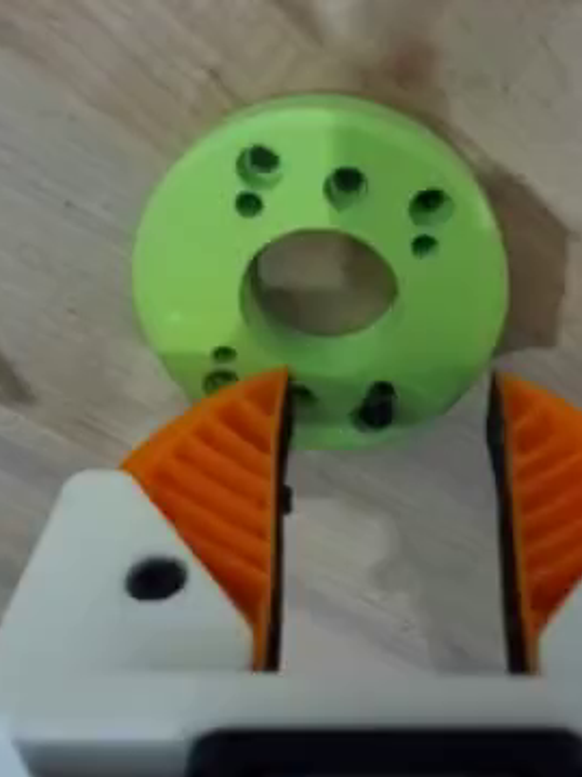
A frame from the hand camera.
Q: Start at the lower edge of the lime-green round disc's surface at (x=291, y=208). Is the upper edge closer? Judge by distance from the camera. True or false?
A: true
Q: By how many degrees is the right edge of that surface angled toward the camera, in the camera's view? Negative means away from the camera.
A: 4
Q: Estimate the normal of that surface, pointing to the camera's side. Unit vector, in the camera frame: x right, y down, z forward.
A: [-0.06, 0.54, -0.84]
